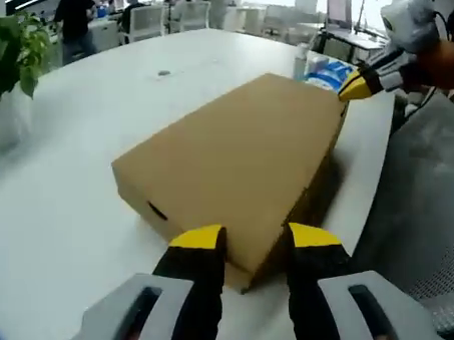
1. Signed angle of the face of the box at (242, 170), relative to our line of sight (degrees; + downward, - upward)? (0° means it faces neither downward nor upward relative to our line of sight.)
-43
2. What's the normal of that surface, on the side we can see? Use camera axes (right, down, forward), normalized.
[-0.01, -0.69, -0.73]
